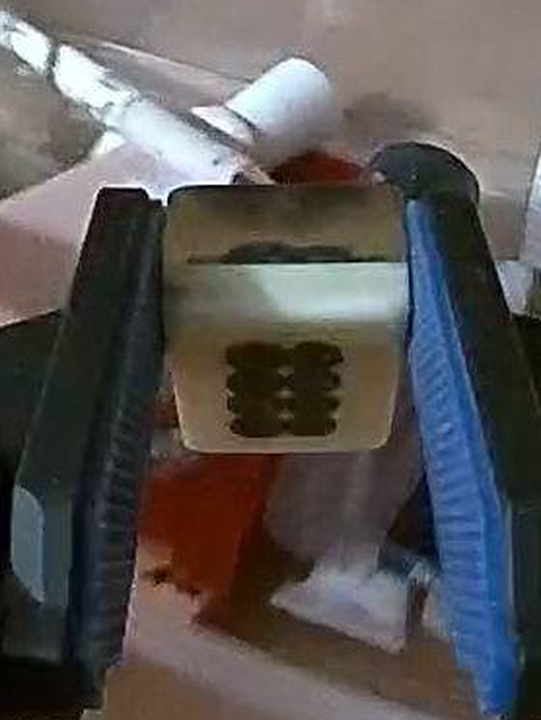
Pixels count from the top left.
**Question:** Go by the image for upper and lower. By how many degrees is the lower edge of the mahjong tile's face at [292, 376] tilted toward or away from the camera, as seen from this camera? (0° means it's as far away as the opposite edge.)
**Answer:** 49 degrees away

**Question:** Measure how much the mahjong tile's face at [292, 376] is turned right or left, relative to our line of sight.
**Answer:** 5 degrees left

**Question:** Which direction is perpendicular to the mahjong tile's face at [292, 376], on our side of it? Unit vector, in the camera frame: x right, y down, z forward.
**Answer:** (-0.07, 0.74, -0.67)

